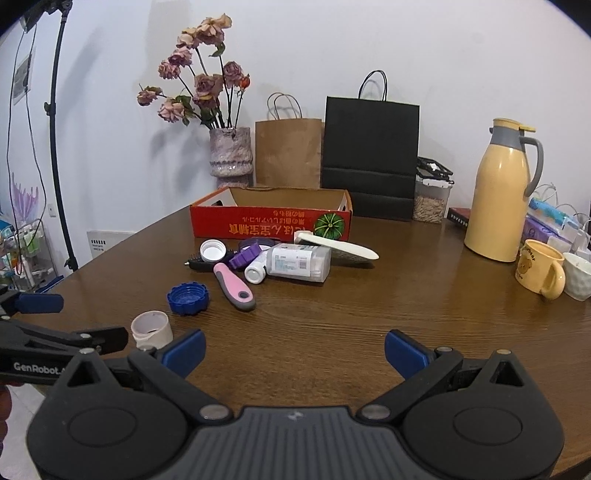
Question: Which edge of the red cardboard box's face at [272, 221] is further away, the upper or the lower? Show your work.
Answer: Normal (right, down, forward): [-0.13, 0.40, -0.91]
Result: Lower.

